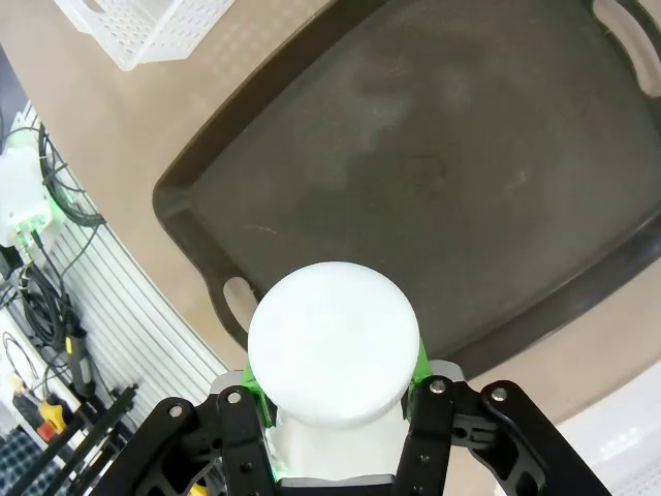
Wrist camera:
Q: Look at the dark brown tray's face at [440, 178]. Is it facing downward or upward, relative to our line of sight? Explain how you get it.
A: Normal (right, down, forward): [-0.23, 0.36, -0.90]
Result: Downward
